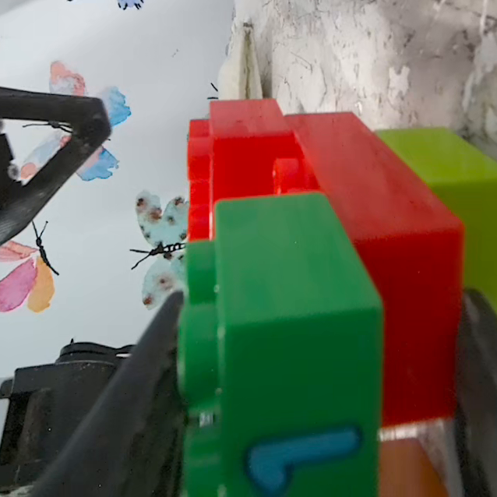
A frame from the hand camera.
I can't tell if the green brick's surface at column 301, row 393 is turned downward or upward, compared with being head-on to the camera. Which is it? Down
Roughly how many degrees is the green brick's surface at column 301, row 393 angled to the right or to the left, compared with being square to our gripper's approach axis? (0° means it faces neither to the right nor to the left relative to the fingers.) Right by 15 degrees
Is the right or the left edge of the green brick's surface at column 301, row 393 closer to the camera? Left
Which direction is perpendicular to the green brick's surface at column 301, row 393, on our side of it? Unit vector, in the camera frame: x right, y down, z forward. [0.13, 0.47, -0.87]
